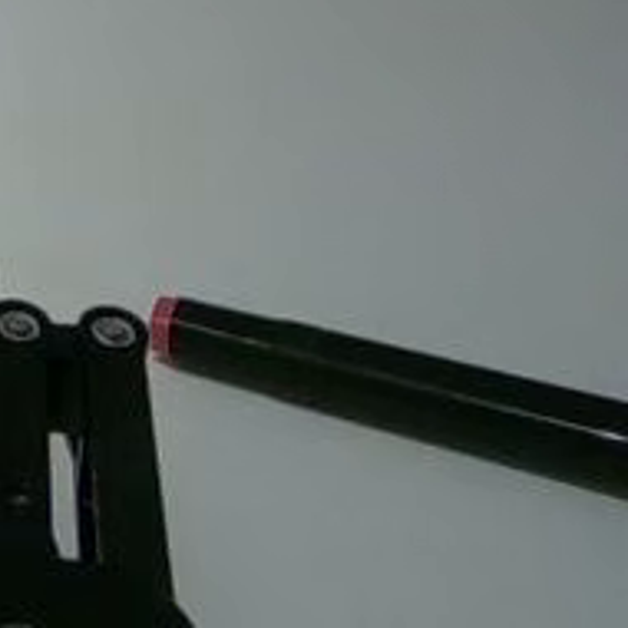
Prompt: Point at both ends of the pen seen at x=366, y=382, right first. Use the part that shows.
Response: x=627, y=455 and x=151, y=324

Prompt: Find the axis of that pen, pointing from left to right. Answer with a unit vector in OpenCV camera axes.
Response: [0.98, 0.18, 0.01]

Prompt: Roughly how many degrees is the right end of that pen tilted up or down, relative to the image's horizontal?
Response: Down by 15°

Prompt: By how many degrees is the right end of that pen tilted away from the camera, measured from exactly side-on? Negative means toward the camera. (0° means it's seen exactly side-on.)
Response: 3

